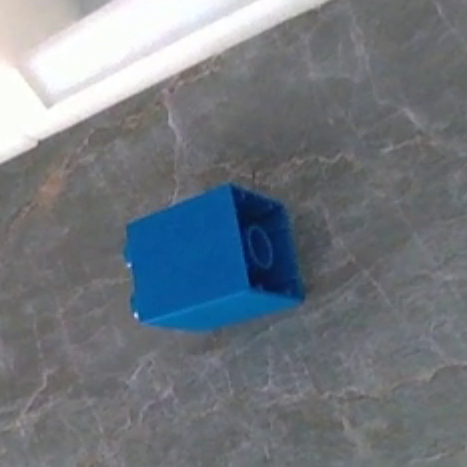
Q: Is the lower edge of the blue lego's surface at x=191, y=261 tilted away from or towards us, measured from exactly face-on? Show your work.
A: Normal (right, down, forward): x=-0.53, y=-0.17, z=-0.83
Result: Towards us.
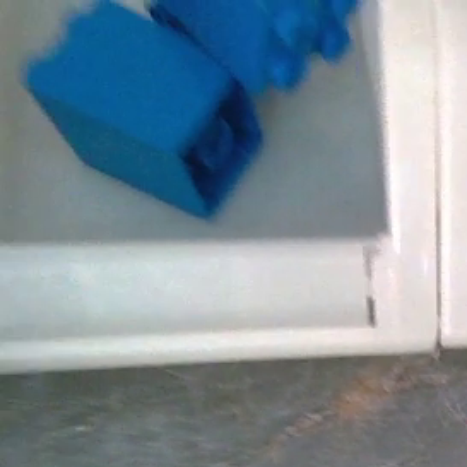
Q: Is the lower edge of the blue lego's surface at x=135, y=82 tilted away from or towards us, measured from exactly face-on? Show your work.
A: Normal (right, down, forward): x=-0.20, y=-0.47, z=-0.86
Result: Towards us.
